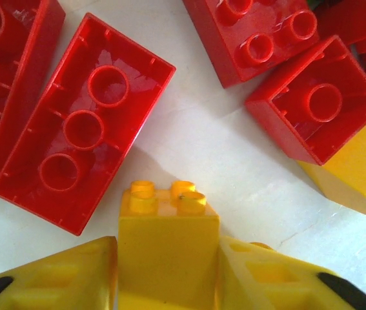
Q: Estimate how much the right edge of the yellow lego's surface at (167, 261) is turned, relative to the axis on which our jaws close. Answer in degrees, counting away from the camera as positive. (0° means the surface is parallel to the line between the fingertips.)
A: 4
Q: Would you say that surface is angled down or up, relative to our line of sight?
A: Down.
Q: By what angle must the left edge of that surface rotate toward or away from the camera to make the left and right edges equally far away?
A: Turn it 6 degrees away from the camera.
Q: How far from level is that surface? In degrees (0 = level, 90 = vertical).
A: 3 degrees.
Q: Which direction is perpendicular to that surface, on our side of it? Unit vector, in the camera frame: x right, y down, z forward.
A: [0.15, 0.09, -0.98]
